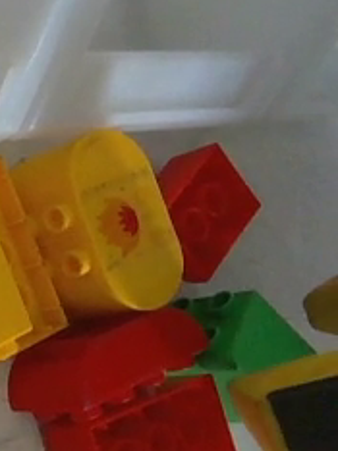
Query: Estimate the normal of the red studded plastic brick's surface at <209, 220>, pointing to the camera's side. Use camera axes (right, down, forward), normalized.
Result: [0.71, -0.30, -0.64]
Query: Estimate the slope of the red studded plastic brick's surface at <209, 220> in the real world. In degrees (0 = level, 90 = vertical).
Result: 7°
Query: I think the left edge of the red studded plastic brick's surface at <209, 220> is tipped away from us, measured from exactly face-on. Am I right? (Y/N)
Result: N
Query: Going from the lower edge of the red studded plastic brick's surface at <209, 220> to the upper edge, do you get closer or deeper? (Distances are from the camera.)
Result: Deeper
